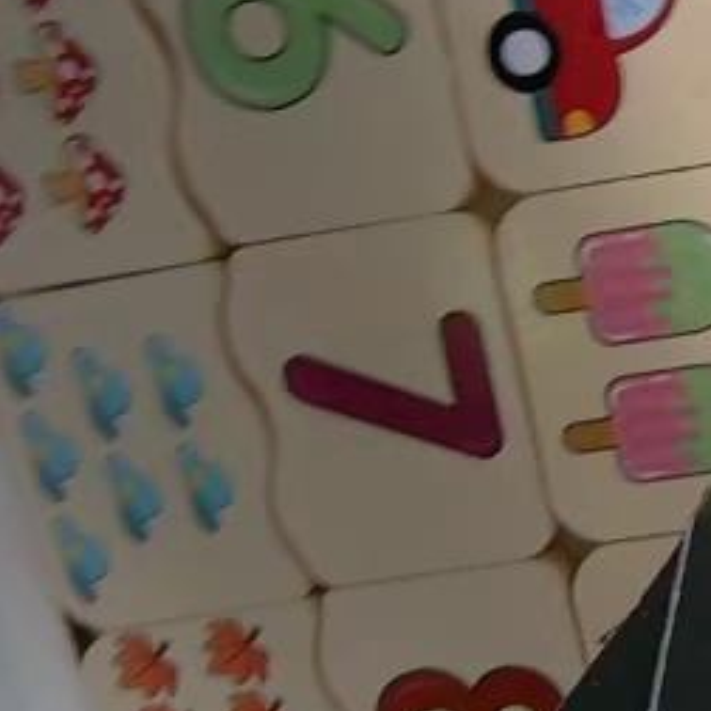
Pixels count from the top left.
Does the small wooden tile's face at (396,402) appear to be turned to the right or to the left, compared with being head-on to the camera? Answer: left
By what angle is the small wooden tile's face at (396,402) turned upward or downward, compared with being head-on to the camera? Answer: down by 13°
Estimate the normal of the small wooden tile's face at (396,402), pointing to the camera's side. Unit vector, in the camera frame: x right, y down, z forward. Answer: x=-0.42, y=0.17, z=-0.89
